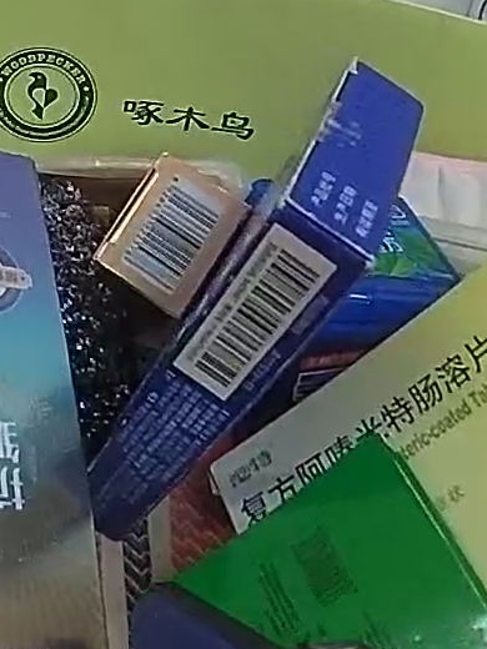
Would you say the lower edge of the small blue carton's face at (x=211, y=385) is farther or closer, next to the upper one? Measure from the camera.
farther
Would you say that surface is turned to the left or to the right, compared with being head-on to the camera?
left
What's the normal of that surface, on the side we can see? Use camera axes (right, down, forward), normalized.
(-0.29, 0.64, -0.71)
